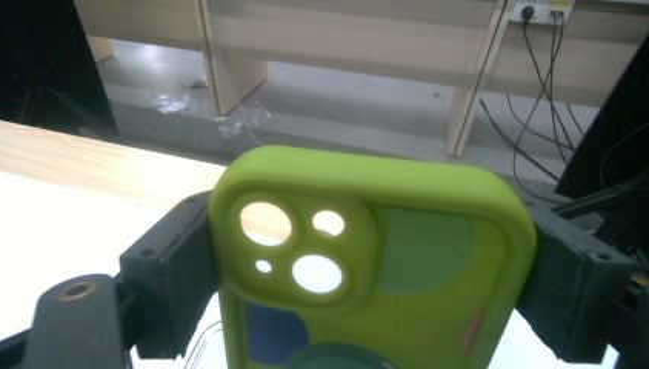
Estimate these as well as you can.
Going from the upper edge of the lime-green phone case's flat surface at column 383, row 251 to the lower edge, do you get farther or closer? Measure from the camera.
farther
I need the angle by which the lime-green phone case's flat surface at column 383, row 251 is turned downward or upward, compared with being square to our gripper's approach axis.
3° down
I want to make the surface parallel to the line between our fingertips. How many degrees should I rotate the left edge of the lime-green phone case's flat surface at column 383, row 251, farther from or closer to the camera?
turn it 7° closer to the camera
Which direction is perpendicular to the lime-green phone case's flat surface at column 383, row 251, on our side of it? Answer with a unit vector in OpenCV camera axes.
x=-0.11, y=0.34, z=-0.93
